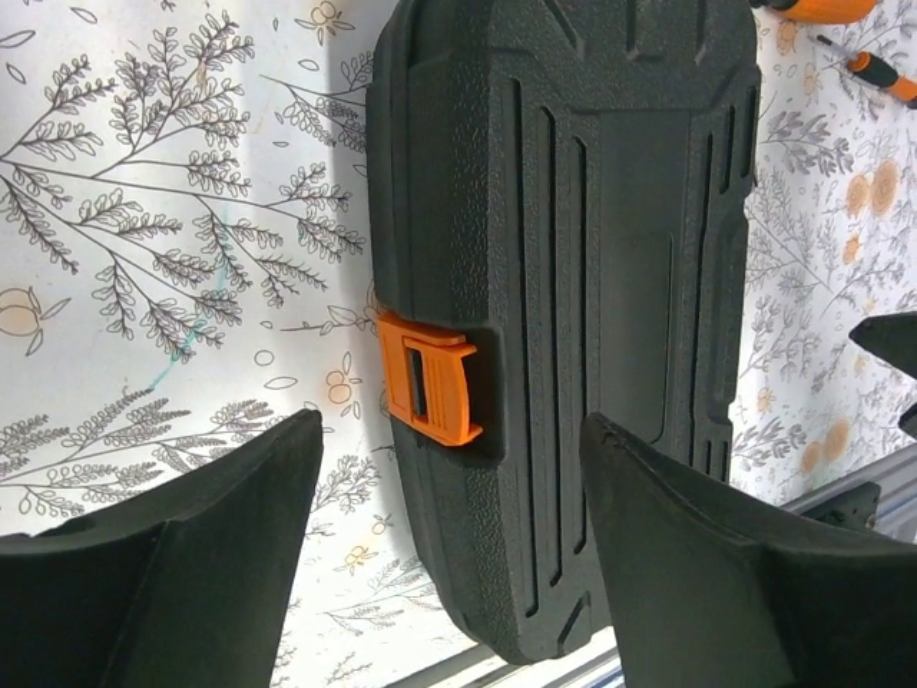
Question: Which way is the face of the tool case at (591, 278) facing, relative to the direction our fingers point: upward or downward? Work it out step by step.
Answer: Normal (right, down, forward): (0.51, 0.22, -0.83)
Fingers: (0.00, -0.76, 0.65)
Result: up

